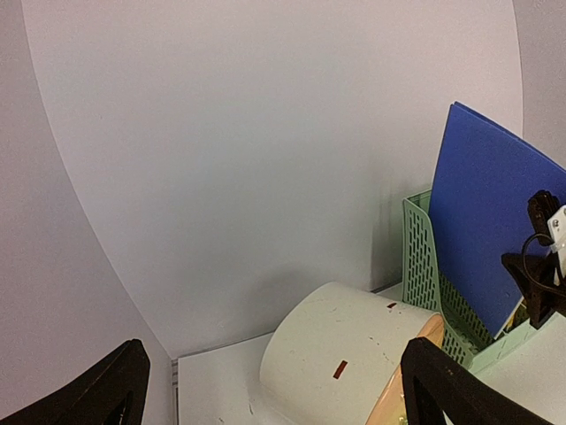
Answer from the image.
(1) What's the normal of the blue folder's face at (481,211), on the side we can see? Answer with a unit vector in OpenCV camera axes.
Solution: (-0.97, 0.20, -0.13)
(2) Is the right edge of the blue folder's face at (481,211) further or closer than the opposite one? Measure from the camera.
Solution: Closer
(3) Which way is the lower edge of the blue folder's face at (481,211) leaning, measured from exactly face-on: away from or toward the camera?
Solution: Away from the camera
